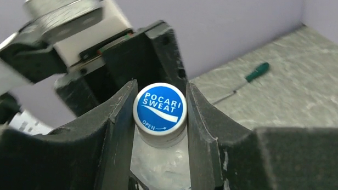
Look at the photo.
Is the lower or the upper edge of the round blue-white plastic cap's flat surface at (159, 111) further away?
the upper edge

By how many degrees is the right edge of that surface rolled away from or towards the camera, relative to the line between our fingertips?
2° towards the camera

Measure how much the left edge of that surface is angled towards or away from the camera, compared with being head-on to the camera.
5° away from the camera

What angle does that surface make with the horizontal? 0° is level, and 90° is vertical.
28°

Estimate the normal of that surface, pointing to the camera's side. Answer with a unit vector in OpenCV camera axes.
(-0.05, -0.31, -0.95)

